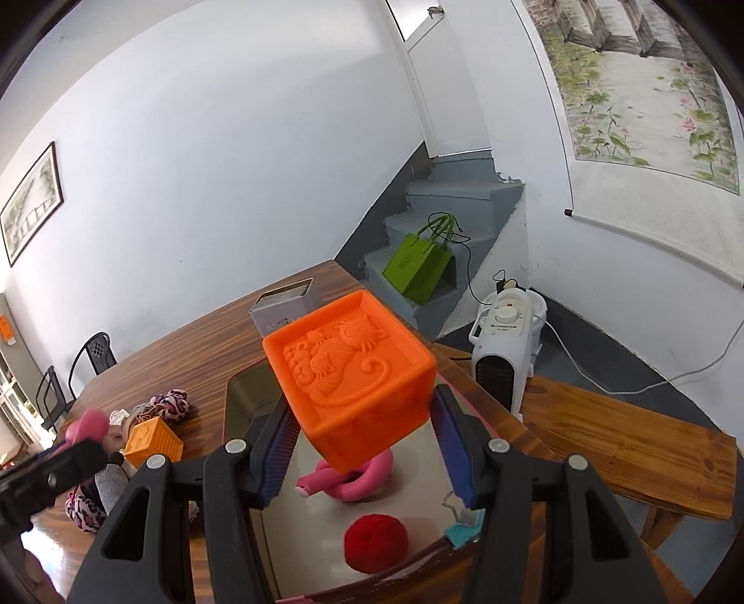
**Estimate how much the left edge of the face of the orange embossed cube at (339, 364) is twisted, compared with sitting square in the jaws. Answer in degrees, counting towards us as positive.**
-8

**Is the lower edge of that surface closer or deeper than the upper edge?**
closer

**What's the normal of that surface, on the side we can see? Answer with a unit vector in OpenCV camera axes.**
x=-0.12, y=-0.75, z=-0.65

